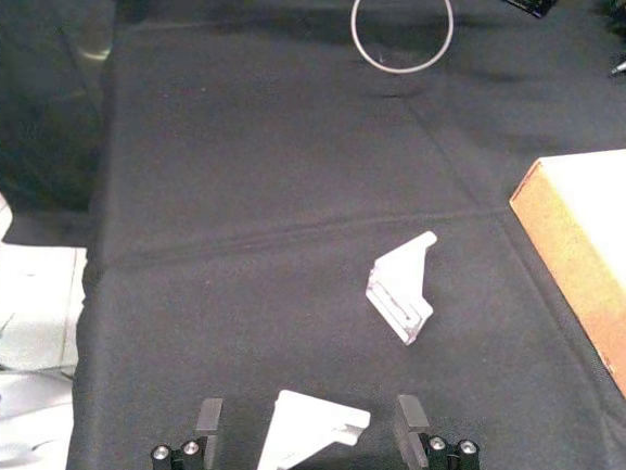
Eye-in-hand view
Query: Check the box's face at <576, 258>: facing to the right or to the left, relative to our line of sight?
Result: Left
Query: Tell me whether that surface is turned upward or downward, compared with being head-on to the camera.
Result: Down
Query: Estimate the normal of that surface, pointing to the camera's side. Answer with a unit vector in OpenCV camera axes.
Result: [-0.97, 0.12, -0.20]
